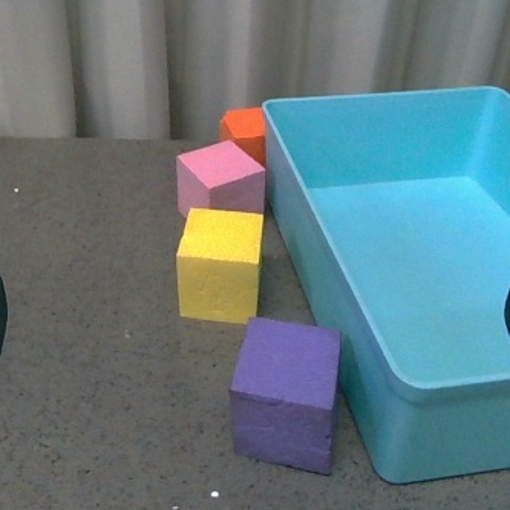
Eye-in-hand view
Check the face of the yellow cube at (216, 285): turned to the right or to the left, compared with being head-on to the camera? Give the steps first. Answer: Normal (right, down, forward): x=-0.10, y=0.68, z=-0.72
Result: Left
